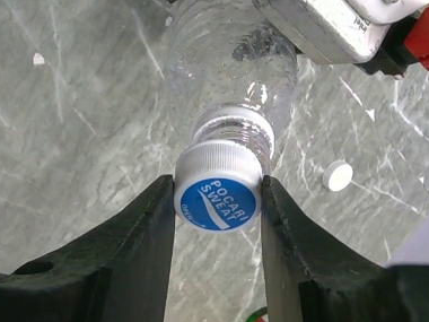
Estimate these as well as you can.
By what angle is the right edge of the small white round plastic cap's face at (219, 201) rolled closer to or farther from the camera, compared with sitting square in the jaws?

0°.

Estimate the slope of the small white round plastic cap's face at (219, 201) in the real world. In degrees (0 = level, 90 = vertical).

30°.

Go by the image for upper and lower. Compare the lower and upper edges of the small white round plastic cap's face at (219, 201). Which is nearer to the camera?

Upper.

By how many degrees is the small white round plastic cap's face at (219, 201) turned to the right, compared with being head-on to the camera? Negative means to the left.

-3

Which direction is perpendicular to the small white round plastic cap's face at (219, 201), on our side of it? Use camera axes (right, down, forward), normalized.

x=-0.04, y=0.63, z=-0.77

